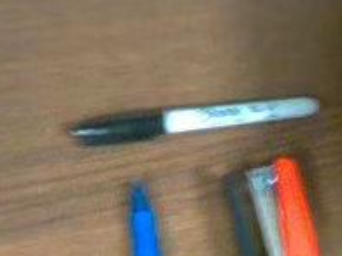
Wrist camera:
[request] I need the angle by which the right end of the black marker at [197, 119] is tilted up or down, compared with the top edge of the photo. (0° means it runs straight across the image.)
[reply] 7 deg up.
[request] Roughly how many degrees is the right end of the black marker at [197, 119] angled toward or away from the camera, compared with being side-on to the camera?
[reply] 6 deg away.
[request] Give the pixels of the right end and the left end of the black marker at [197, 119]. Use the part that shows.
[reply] [318, 104] and [71, 134]
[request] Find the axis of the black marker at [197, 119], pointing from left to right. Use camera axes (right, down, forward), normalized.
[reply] (0.99, -0.12, 0.05)
